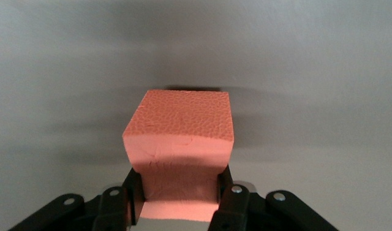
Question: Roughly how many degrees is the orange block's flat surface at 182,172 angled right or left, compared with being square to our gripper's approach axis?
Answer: left by 2°

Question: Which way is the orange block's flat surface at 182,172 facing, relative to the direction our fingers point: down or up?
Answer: down

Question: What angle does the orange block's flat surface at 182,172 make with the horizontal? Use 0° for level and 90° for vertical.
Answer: 9°

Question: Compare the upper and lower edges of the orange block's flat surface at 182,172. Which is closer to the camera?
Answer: the upper edge

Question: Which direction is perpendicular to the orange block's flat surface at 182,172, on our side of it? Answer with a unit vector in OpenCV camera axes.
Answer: x=-0.02, y=0.58, z=-0.81

